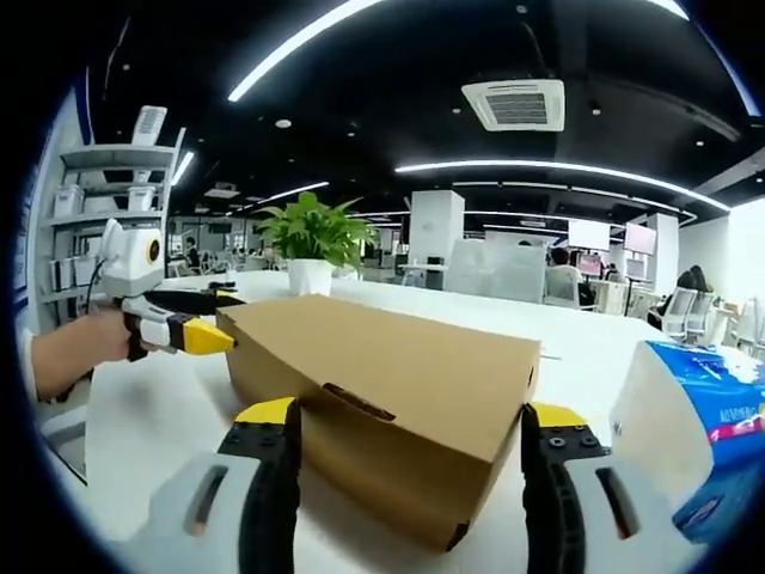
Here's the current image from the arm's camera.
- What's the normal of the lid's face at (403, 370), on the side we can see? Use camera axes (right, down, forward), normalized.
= x=0.04, y=-0.98, z=-0.17
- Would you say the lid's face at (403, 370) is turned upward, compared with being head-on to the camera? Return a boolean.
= true
